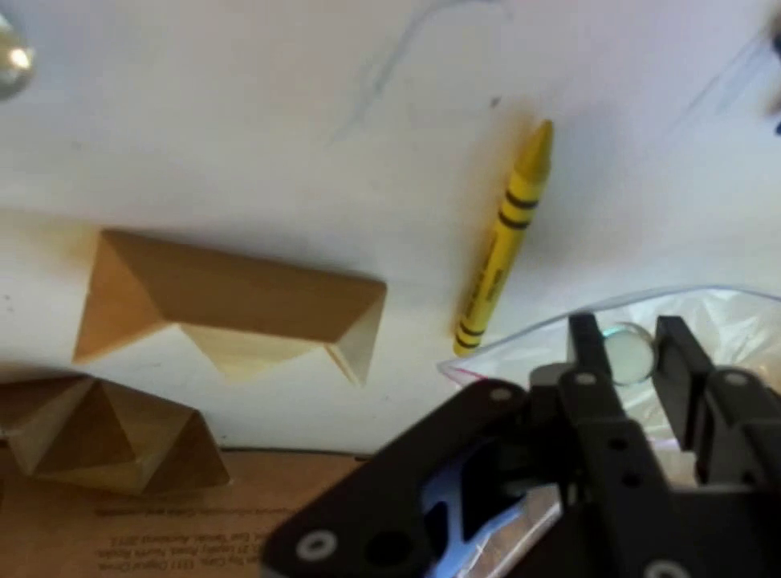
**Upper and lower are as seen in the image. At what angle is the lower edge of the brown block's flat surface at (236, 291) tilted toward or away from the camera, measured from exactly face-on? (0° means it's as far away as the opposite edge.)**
toward the camera by 34 deg

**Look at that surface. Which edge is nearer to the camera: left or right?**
the left edge

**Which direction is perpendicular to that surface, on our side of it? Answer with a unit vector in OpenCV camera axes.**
[0.40, -0.55, -0.73]

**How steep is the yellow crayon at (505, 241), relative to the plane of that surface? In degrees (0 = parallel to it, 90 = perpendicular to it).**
73 deg

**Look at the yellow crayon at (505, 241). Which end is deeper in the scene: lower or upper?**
the lower end

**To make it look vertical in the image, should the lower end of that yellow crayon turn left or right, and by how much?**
turn it right by 21 deg

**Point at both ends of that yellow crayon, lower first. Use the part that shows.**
(461, 356) and (550, 121)

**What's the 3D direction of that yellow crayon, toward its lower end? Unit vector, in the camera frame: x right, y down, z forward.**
[-0.12, 0.63, 0.77]

